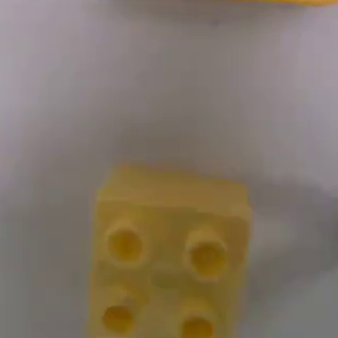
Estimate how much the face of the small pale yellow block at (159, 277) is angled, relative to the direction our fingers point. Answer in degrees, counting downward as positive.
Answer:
-19
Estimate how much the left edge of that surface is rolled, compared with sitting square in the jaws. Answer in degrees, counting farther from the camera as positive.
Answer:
5
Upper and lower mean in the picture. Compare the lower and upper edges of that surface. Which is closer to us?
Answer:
upper
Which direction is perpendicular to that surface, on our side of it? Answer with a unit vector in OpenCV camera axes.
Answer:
(-0.05, 0.31, -0.95)
